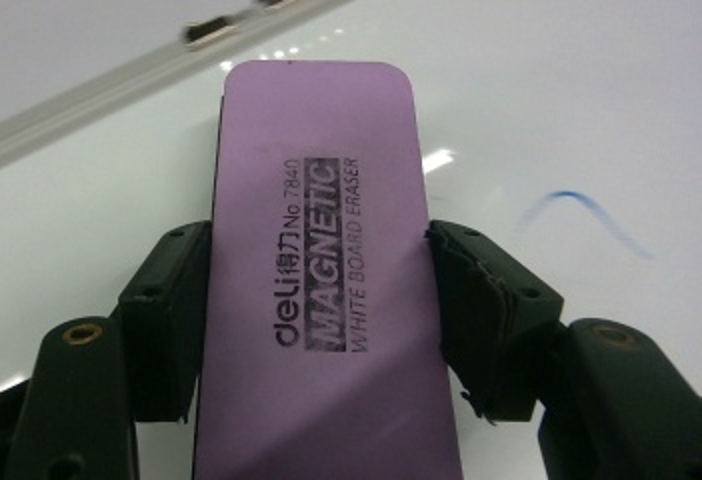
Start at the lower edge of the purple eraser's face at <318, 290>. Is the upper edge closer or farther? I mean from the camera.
farther
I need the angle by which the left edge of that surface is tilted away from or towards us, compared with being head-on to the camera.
towards by 7°
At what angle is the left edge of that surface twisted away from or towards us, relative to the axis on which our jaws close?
towards by 2°
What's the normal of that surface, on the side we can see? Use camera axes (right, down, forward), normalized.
[0.18, -0.36, -0.92]
